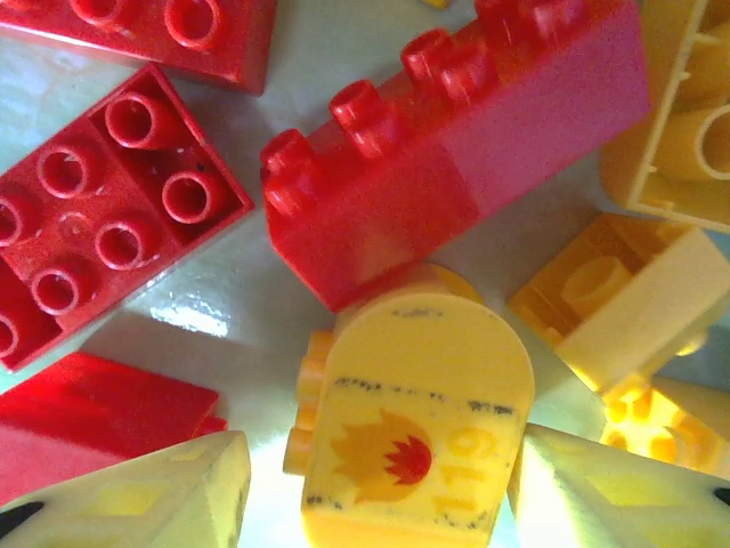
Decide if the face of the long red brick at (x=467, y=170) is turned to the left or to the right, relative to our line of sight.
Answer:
To the right
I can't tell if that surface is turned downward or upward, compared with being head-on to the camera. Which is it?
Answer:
Downward
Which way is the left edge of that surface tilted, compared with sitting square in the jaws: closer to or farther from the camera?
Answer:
Closer to the camera
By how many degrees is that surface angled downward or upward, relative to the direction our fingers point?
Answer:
5 deg downward
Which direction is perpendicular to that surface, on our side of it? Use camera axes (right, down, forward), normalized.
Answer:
(0.20, 0.48, -0.85)
